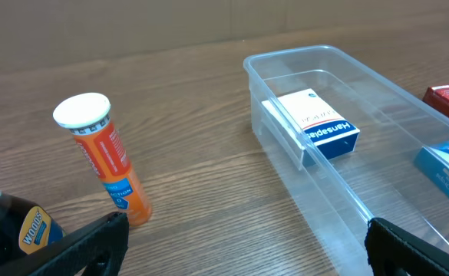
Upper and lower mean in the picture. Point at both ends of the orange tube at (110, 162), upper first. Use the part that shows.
(74, 96) and (144, 222)
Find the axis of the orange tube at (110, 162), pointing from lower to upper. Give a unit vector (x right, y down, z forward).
x=-0.06, y=-0.74, z=-0.67
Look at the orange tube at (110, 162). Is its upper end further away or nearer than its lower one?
nearer
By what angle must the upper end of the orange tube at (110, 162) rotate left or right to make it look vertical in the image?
turn it 29° right
